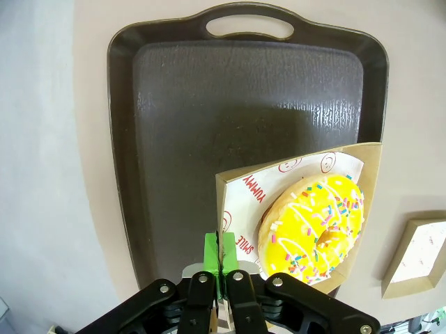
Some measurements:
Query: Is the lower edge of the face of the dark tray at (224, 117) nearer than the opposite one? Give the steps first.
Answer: Normal (right, down, forward): x=-0.09, y=0.34, z=-0.94
Result: Nope.
